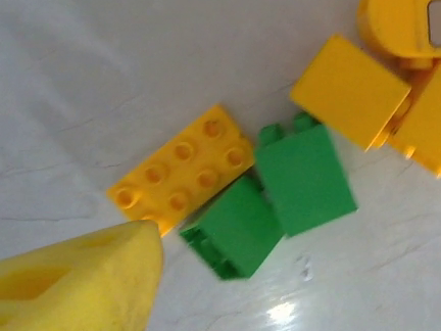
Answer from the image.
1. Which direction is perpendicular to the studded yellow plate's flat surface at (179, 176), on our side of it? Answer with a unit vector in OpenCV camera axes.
[-0.20, 0.16, -0.97]
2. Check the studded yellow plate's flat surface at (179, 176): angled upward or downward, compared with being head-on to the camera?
Down
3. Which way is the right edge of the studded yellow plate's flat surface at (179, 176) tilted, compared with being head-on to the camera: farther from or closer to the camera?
Closer
